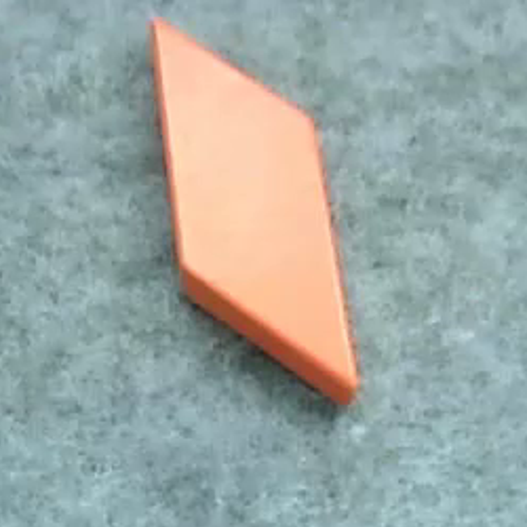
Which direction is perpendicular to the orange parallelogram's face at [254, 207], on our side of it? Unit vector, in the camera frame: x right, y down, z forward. x=0.04, y=-0.49, z=-0.87
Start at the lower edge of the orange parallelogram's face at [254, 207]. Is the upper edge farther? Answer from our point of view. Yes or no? Yes.
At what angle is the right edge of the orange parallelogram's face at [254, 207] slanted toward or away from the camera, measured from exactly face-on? Away by 2 degrees.
